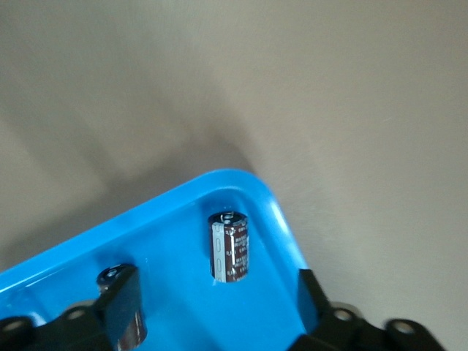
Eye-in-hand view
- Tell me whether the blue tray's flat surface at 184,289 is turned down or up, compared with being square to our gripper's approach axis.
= down
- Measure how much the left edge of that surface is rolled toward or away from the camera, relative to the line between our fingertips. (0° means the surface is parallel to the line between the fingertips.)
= toward the camera by 3°
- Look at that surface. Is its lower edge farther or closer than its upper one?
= farther
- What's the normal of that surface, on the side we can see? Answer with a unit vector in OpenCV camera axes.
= x=0.05, y=0.25, z=-0.97
